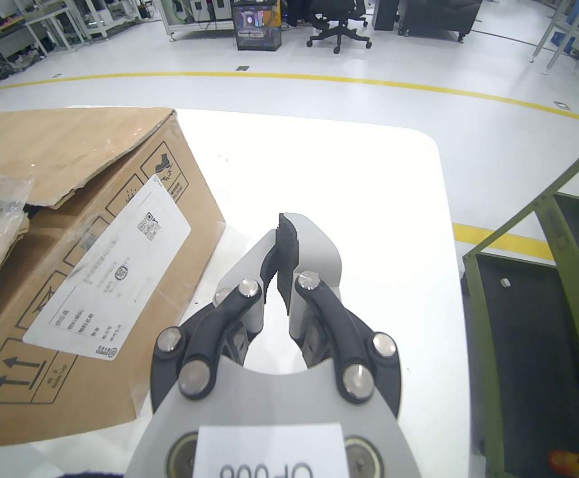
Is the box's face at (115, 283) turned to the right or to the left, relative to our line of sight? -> Right
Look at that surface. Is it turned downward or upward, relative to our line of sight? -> Down
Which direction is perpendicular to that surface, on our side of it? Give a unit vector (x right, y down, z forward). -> (0.97, 0.17, -0.16)
